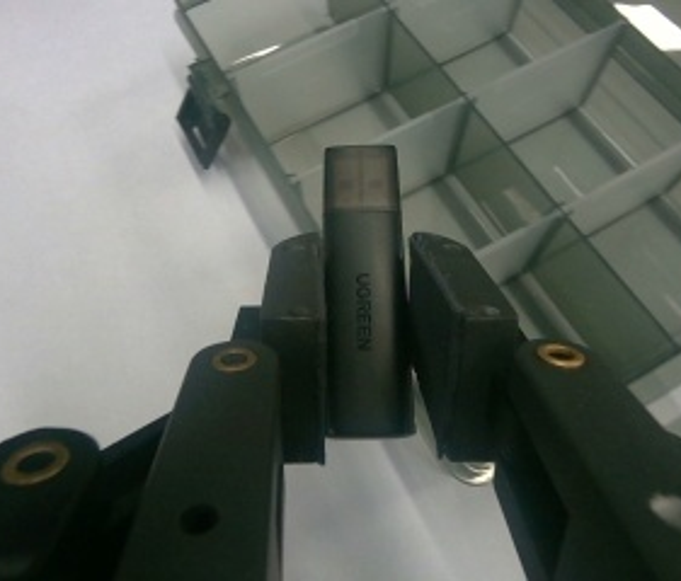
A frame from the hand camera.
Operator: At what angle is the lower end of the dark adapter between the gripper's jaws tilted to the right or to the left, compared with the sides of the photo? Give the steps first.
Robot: Ends: lower (369, 436); upper (363, 147)
Result: 1° right
